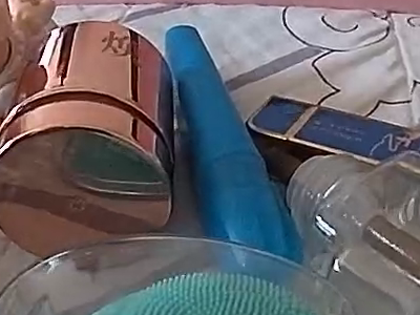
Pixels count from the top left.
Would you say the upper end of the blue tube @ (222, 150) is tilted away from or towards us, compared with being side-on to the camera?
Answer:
away from us
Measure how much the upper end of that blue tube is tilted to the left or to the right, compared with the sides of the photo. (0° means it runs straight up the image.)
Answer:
to the left by 20 degrees
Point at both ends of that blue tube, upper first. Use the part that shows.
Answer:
(177, 26) and (266, 275)
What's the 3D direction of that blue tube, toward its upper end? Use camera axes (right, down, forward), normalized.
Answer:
[-0.22, -0.66, 0.72]
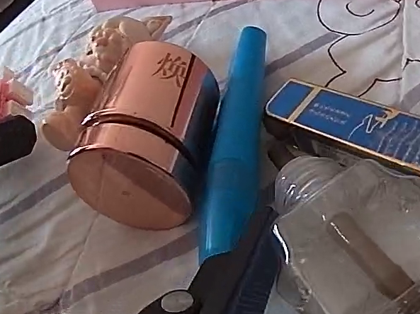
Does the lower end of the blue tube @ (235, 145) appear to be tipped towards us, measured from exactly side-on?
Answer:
yes
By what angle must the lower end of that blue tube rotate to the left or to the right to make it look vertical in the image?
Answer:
turn it to the right by 9 degrees
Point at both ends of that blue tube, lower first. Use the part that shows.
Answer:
(220, 264) and (258, 27)
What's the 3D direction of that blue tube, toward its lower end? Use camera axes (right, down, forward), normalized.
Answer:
[-0.16, 0.75, -0.64]
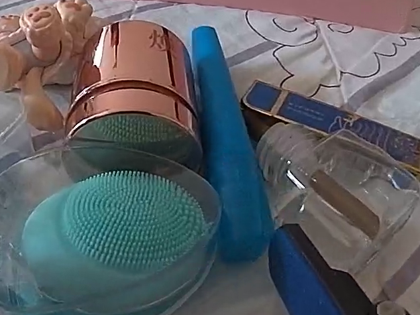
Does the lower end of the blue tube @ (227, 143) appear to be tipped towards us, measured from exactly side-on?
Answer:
yes
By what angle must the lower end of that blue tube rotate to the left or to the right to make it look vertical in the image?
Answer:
turn it to the left by 12 degrees
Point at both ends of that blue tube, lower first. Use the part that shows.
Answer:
(249, 261) and (199, 26)
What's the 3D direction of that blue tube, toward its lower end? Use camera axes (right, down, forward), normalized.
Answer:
[0.13, 0.78, -0.61]
